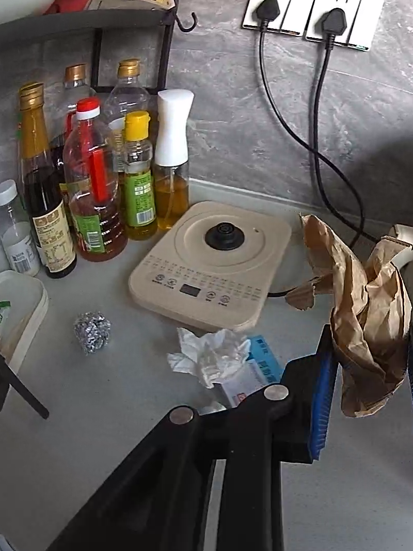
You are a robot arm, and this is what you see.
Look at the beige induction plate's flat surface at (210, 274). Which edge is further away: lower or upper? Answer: Upper
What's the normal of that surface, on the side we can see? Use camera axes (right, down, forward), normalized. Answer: [-0.05, -0.73, -0.69]
